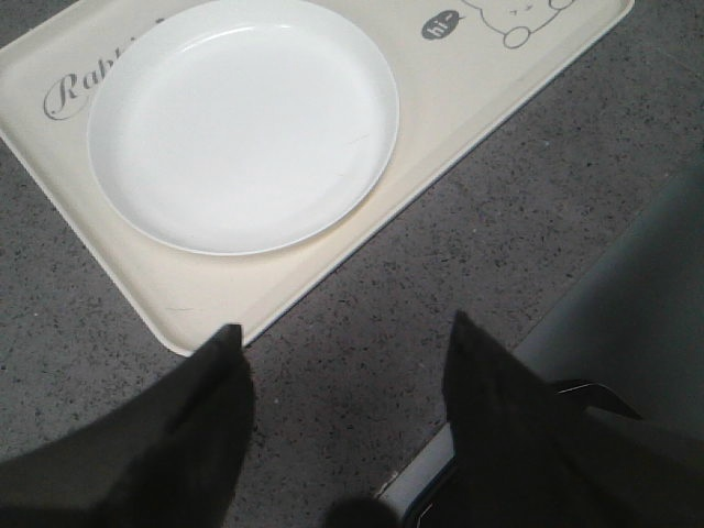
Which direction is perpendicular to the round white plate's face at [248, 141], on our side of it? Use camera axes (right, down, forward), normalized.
(-0.04, -0.35, -0.93)
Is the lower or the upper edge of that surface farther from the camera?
Upper.
